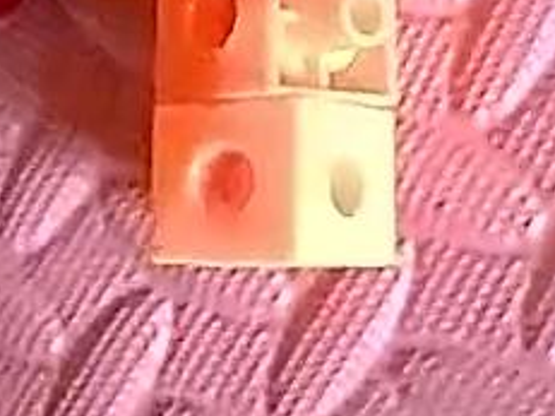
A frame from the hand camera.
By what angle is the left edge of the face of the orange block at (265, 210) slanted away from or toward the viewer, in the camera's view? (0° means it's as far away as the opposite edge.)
away from the viewer by 31 degrees
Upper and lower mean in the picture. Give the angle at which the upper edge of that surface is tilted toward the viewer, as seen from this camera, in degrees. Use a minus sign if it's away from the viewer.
0
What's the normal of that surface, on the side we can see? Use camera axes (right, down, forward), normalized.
[-0.52, 0.01, -0.86]
